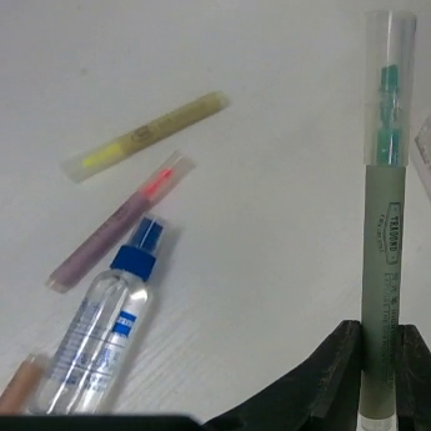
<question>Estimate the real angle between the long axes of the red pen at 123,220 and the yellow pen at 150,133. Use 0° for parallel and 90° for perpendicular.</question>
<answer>18 deg</answer>
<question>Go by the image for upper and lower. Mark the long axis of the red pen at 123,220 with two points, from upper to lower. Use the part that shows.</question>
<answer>187,156 and 53,290</answer>
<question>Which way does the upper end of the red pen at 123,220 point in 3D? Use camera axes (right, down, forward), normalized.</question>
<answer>x=0.64, y=-0.73, z=0.22</answer>
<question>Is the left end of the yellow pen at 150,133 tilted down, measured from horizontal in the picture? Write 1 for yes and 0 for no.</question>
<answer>1</answer>
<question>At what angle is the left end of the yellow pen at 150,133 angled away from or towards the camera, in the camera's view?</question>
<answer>4 deg towards</answer>
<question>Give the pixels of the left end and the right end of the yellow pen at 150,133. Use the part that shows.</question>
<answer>67,175 and 226,95</answer>
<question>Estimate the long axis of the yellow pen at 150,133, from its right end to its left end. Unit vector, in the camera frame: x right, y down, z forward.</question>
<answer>x=-0.85, y=0.53, z=-0.09</answer>
